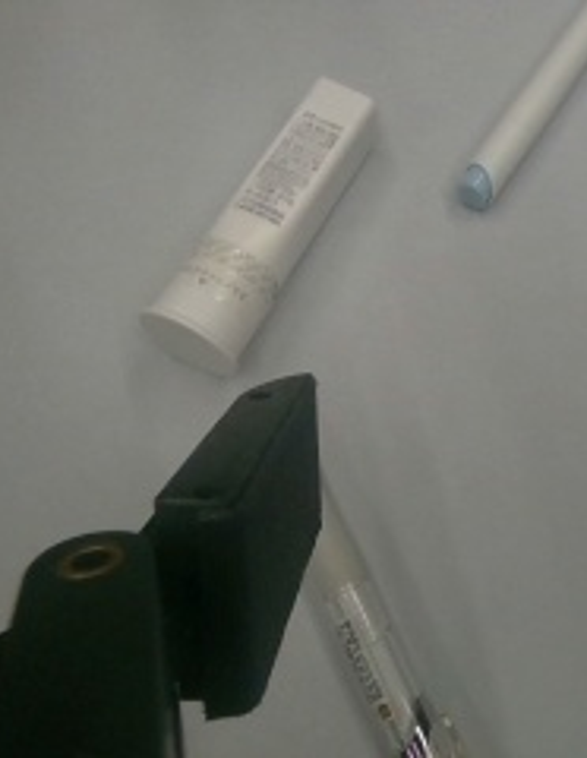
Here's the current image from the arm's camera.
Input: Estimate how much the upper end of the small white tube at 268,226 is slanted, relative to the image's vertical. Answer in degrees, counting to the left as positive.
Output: -33
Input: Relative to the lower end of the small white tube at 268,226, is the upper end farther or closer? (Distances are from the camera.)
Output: Farther
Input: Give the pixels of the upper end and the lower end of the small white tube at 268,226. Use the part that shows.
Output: 357,90 and 181,359
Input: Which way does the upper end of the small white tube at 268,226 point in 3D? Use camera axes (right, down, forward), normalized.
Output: [0.46, -0.83, 0.32]
